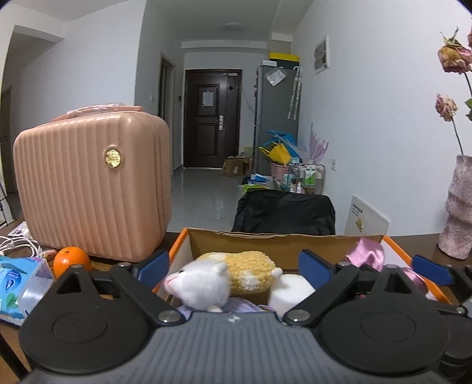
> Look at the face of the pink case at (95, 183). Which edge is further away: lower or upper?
Lower
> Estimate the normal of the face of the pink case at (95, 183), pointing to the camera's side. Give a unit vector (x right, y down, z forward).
x=0.03, y=0.30, z=-0.95
